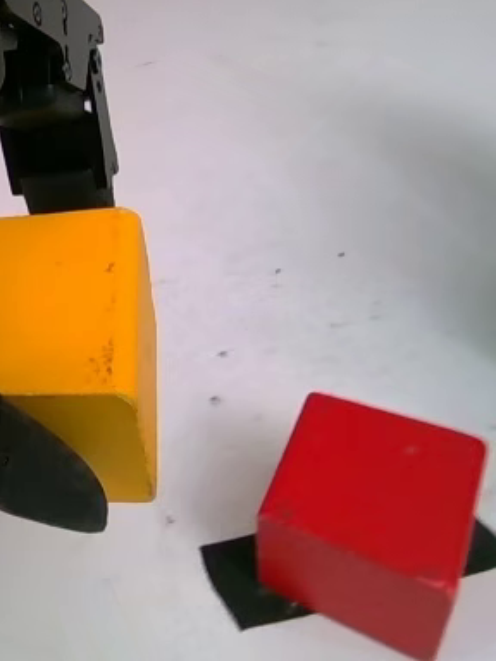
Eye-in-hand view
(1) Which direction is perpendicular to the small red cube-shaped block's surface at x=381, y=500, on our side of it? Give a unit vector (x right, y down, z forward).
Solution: (-0.09, -0.59, -0.80)
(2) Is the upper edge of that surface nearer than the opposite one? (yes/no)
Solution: No.
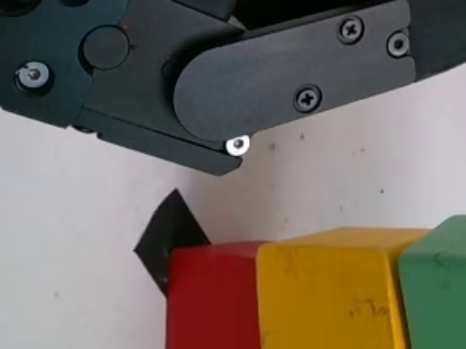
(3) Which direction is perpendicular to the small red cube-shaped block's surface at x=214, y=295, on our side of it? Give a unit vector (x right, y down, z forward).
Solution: (-0.68, 0.07, -0.73)
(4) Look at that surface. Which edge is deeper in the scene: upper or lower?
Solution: Lower.
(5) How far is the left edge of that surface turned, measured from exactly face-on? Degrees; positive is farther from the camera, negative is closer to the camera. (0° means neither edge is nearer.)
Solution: 45
